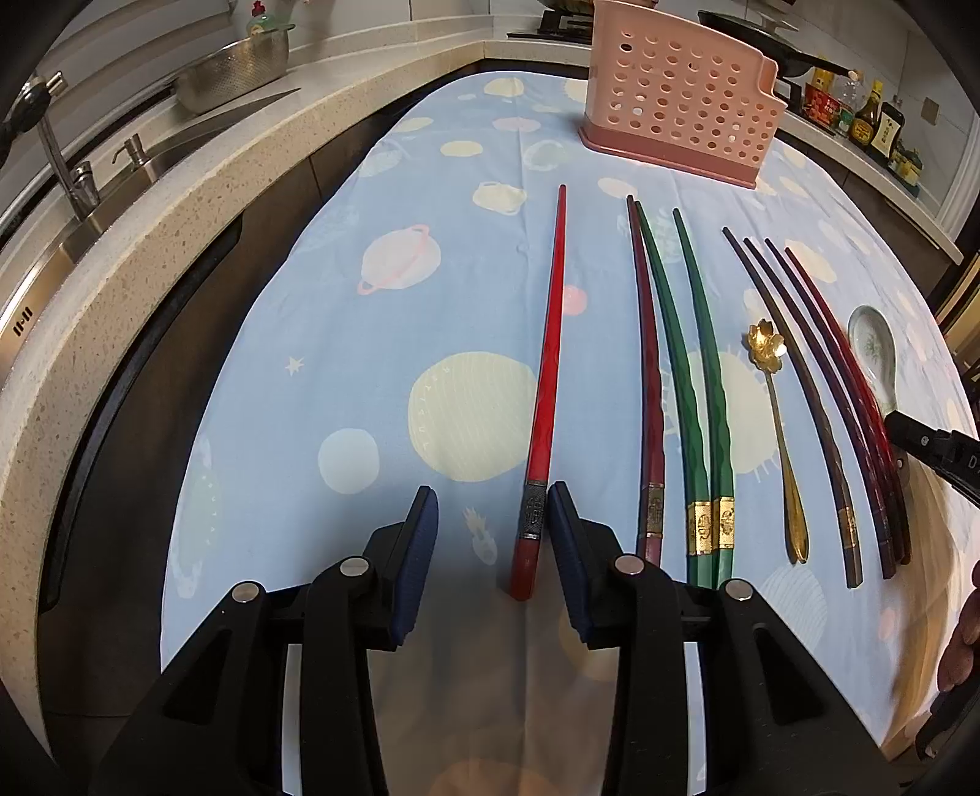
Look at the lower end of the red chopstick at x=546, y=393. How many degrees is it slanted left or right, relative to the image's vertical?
6° left
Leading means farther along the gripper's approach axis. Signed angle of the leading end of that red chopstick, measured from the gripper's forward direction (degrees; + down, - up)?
-45
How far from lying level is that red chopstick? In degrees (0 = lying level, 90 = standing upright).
0°
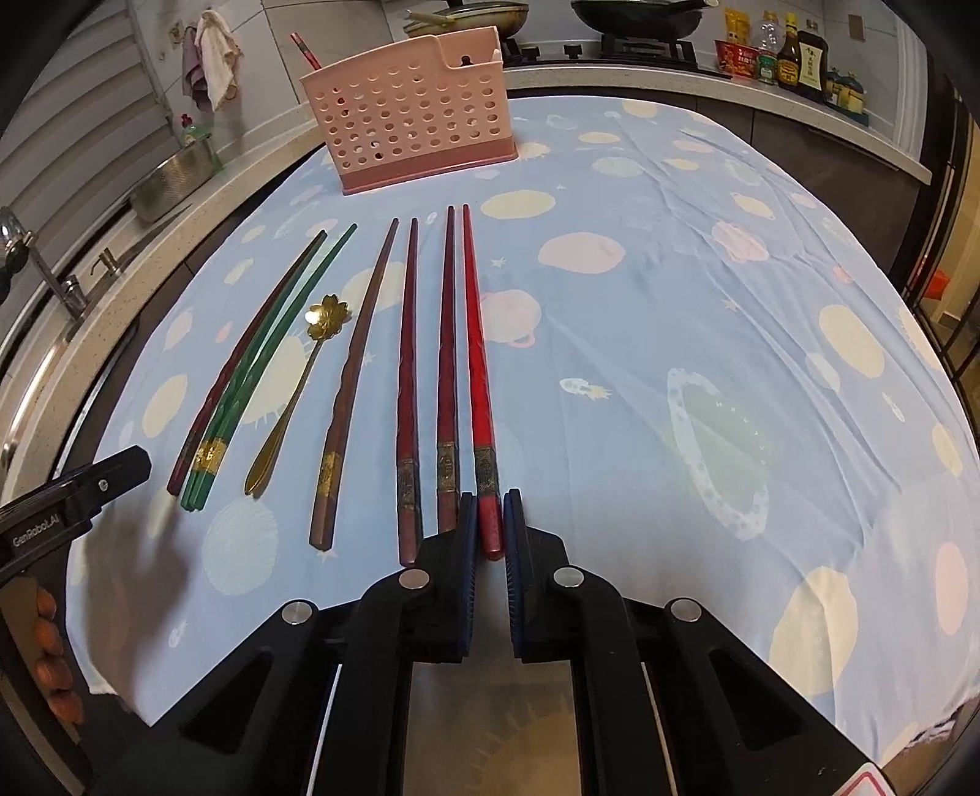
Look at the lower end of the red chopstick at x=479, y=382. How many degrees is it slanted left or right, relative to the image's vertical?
5° right
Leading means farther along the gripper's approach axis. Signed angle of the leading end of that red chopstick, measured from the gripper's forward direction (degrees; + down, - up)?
-41
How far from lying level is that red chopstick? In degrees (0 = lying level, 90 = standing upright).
0°
